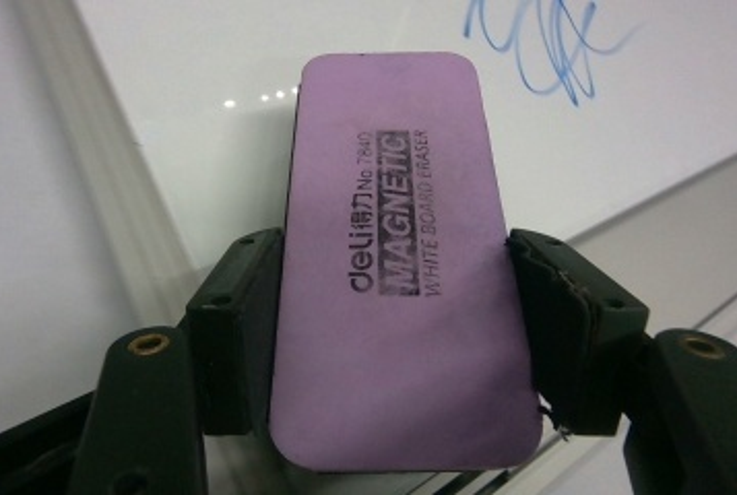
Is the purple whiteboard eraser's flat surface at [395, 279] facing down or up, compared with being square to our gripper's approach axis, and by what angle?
up by 44°
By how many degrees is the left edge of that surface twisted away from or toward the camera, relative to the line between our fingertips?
0°
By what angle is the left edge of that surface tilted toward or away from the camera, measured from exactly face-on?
toward by 5°
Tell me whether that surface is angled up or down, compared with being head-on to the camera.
up
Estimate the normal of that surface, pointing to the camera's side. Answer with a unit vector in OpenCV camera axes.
[0.03, -0.45, -0.89]
